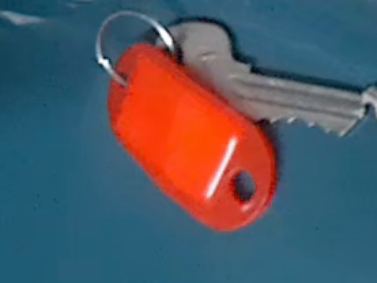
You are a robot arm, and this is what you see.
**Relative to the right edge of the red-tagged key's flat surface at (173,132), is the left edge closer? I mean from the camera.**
No

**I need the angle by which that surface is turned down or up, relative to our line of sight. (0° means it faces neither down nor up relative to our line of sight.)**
Up by 1°

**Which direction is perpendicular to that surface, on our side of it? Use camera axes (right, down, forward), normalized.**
x=-0.67, y=0.00, z=-0.75

